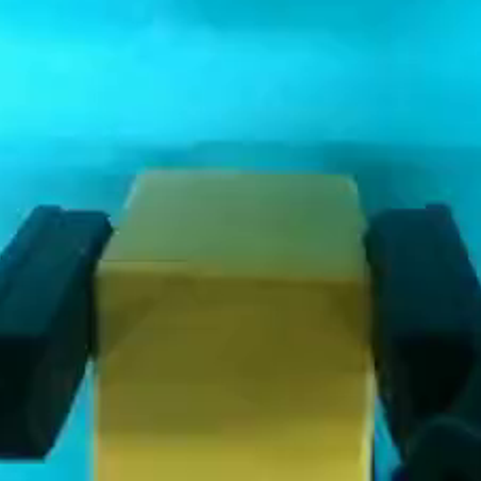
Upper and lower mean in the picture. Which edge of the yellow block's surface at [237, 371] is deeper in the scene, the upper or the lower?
Lower

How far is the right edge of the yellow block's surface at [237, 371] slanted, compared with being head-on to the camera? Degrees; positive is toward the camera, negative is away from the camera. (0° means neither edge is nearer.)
4

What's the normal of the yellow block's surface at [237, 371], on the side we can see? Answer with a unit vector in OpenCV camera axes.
(-0.06, 0.43, -0.90)

